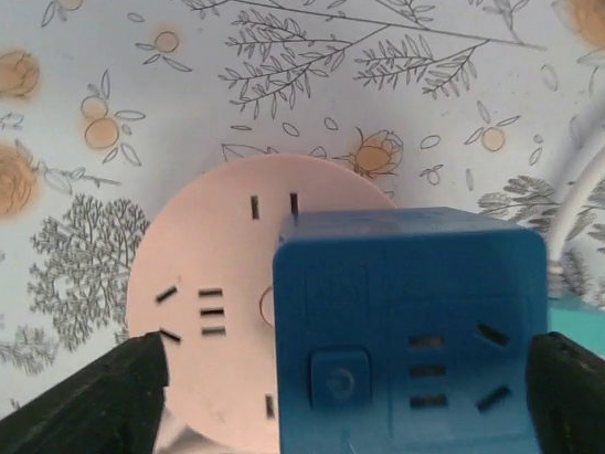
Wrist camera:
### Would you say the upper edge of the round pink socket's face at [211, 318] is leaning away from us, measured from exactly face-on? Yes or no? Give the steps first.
Normal (right, down, forward): (0.00, 0.08, -1.00)
Result: no

